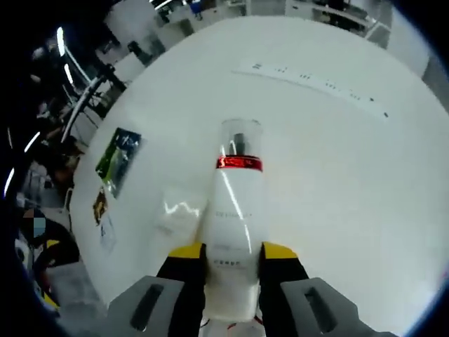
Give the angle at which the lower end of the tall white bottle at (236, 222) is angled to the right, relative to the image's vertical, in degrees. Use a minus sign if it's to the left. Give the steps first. Ends: lower (231, 321); upper (240, 119)
Result: -3
